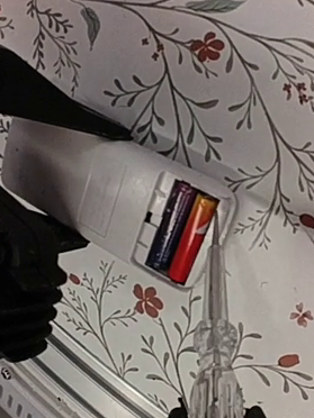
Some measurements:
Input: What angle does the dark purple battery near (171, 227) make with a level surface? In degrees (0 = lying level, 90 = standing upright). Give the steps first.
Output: Ends: upper (187, 184); lower (155, 269)
Axis, lower to upper (right, down, forward): [0.32, -0.90, -0.29]
Up: [-0.46, 0.13, -0.88]
Result: 0 deg
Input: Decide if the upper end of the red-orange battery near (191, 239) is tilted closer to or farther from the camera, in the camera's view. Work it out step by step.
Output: Ends: upper (208, 196); lower (175, 282)
Axis, lower to upper (right, down, forward): [0.31, -0.91, -0.27]
Result: closer
